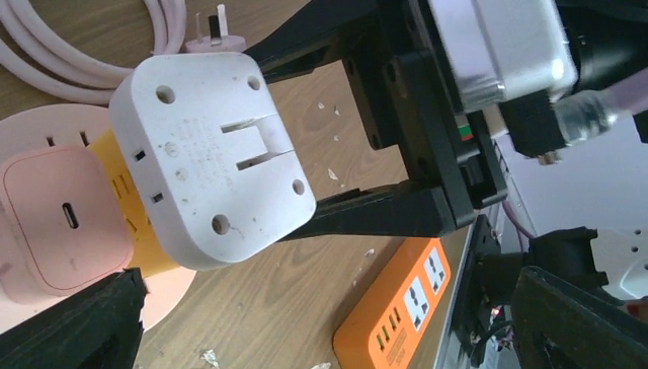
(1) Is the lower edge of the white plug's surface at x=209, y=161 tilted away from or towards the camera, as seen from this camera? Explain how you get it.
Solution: Normal (right, down, forward): x=0.74, y=-0.28, z=-0.62
Result: Towards
